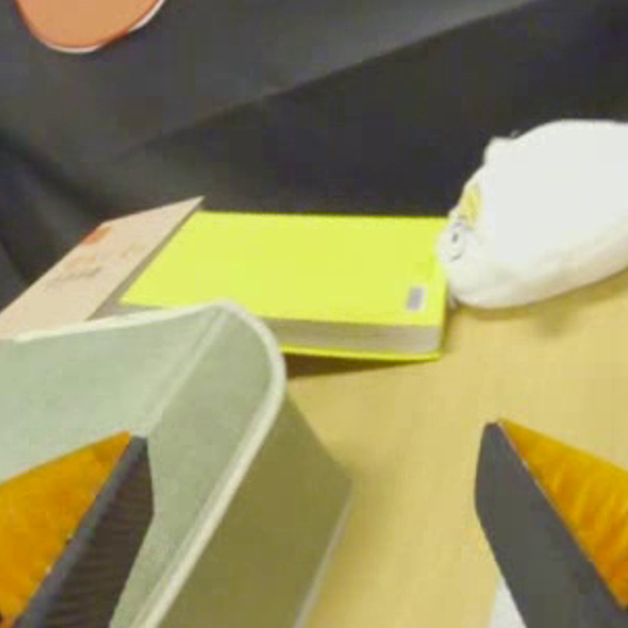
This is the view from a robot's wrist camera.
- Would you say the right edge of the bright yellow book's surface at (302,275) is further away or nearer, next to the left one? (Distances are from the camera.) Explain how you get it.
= Normal (right, down, forward): [-0.15, -0.74, -0.65]
Result: nearer
